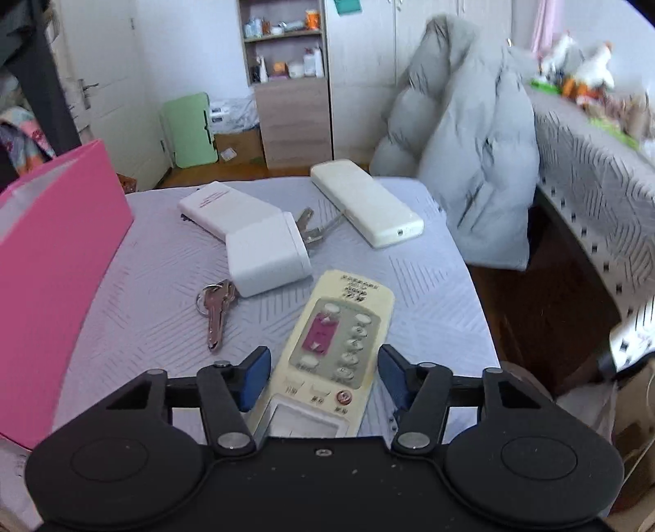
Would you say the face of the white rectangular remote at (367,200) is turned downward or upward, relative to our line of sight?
Upward.
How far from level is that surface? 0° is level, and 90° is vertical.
1 degree.
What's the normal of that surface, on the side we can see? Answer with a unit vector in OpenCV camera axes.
(-0.05, -0.71, -0.70)
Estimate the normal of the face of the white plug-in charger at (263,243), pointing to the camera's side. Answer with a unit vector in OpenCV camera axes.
(-0.08, -0.62, -0.78)
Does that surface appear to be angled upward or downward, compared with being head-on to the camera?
Upward.
